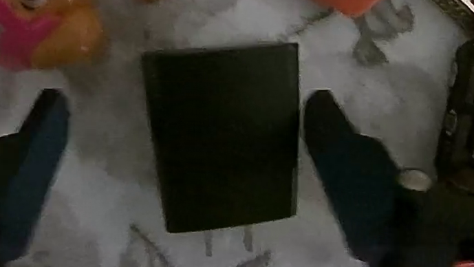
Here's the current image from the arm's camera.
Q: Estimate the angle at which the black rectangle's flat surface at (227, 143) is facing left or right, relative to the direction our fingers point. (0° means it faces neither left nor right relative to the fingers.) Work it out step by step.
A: Normal (right, down, forward): (0.17, 0.24, -0.95)
Fingers: (-0.13, -0.57, 0.81)
Result: Right by 2°.
